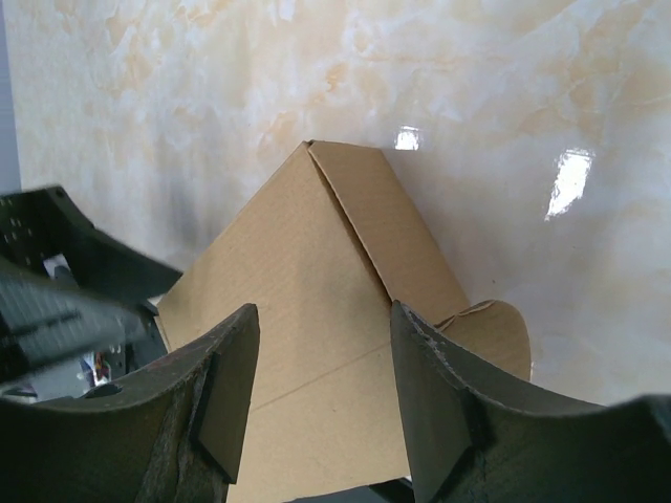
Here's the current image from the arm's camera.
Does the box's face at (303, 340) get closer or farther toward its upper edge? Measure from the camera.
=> Closer.
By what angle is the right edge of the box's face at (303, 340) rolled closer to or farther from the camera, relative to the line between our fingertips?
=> Closer by 40°.
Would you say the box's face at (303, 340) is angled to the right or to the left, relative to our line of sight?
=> Left.
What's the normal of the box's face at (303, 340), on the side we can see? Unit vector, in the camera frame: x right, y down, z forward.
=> (-0.64, 0.13, -0.76)
